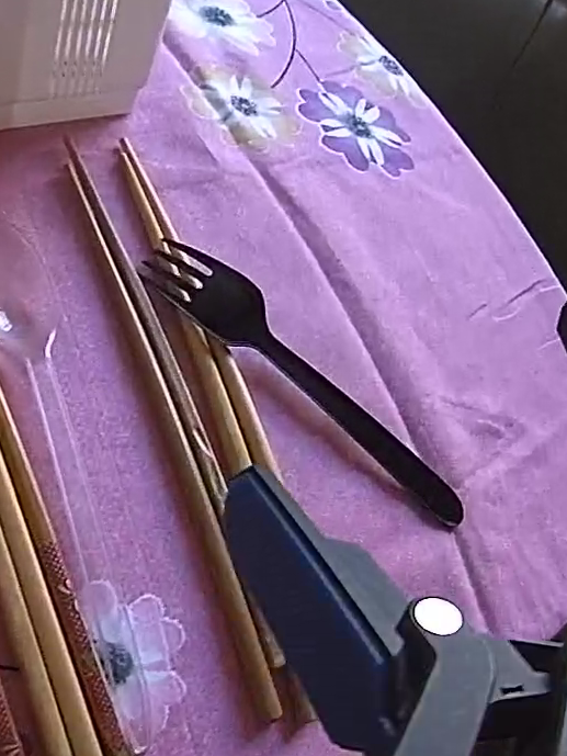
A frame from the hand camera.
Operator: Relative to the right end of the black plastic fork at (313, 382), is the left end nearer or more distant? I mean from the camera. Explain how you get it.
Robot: Ends: left (153, 248); right (462, 522)
Axis, right to left (right, down, forward): x=-0.76, y=-0.63, z=-0.14
Result: Nearer
